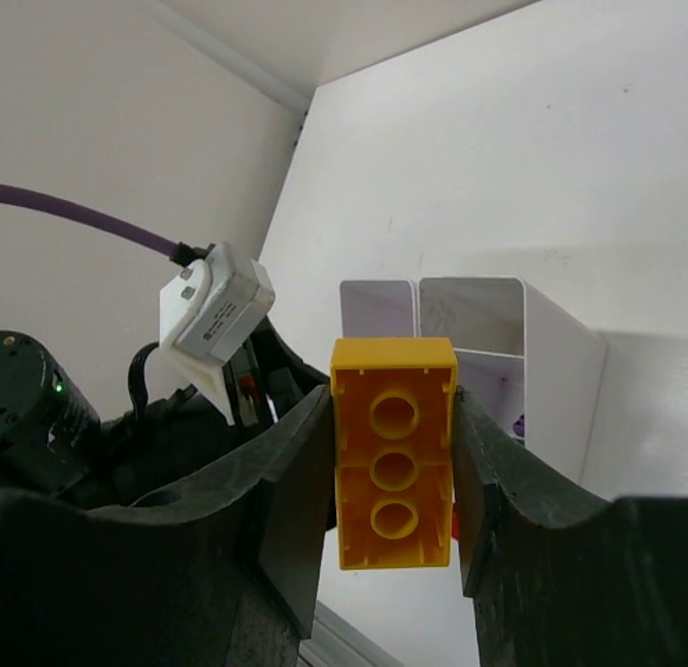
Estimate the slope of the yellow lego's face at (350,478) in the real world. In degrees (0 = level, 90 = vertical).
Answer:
59°
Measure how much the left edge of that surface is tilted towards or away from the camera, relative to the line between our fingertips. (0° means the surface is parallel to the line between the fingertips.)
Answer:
towards by 4°
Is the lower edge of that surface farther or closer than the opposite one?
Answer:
farther
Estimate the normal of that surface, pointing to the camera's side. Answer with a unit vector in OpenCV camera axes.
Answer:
x=-0.07, y=0.32, z=-0.94
